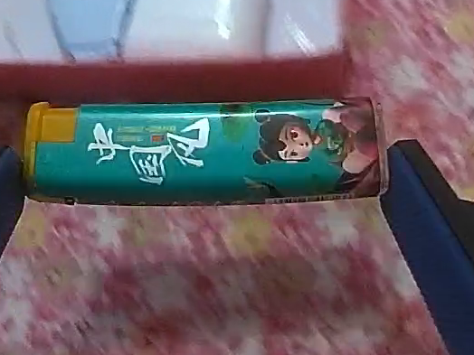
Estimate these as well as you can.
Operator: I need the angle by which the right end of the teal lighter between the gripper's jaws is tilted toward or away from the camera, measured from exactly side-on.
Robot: Toward the camera by 5 degrees.
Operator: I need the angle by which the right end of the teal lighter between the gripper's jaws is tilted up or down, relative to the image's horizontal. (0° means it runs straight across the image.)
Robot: 0 degrees.
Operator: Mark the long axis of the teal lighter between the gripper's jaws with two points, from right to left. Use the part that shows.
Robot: (384, 150) and (22, 151)
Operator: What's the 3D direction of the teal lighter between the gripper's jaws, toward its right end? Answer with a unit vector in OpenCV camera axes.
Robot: [1.00, -0.01, -0.02]
